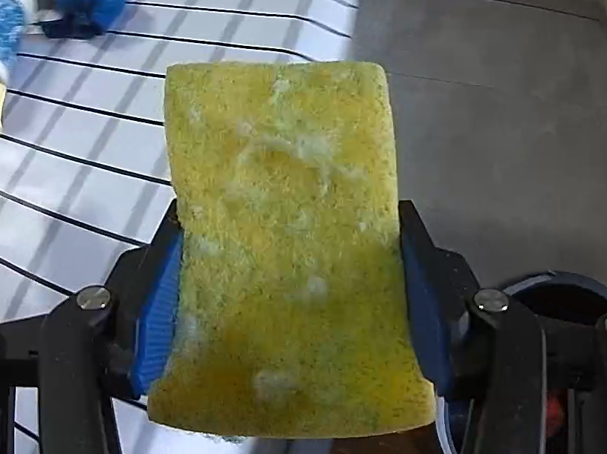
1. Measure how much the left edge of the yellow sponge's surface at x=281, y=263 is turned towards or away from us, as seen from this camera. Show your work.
Normal (right, down, forward): [0.00, -0.20, -0.98]
Result: 3 degrees away from us
